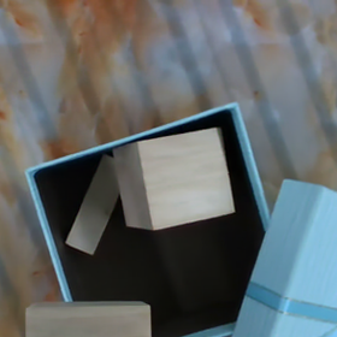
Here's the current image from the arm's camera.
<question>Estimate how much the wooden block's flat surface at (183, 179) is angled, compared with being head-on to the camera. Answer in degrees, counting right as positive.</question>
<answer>22</answer>
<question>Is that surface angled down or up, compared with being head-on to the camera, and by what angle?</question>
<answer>Up by 2 degrees.</answer>
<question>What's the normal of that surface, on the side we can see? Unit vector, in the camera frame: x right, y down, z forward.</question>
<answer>[0.35, -0.05, -0.93]</answer>
